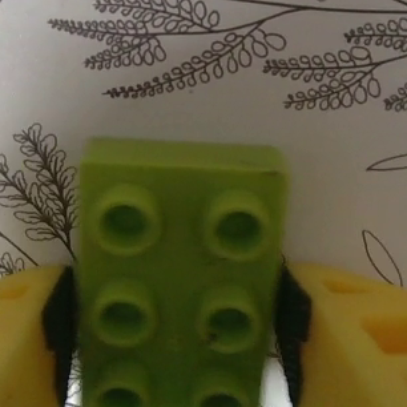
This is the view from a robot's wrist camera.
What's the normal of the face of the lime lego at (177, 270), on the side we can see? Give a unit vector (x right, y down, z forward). [0.04, 0.49, -0.87]
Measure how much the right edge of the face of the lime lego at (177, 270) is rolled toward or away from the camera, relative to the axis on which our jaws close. 2 degrees toward
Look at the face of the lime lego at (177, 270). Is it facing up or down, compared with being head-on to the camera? down
